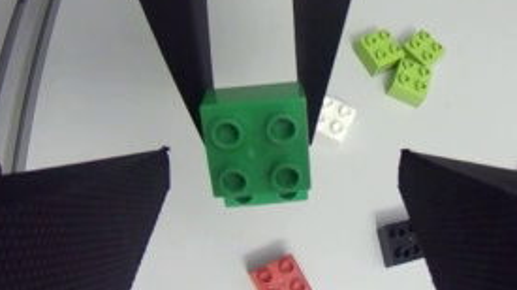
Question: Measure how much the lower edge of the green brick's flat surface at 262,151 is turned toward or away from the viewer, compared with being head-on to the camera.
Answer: away from the viewer by 19 deg

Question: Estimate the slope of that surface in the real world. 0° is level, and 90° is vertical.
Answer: 39 deg

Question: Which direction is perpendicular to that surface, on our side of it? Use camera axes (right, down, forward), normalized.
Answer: x=0.00, y=0.31, z=-0.95

